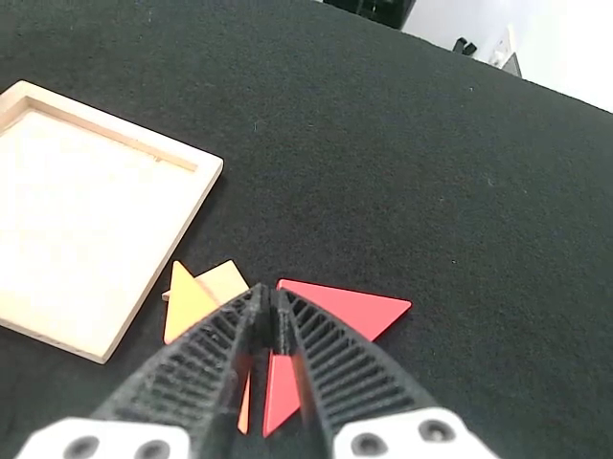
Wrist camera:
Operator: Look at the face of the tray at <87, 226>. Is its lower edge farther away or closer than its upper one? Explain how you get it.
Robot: Normal (right, down, forward): (0.21, -0.53, -0.82)
Result: Closer.
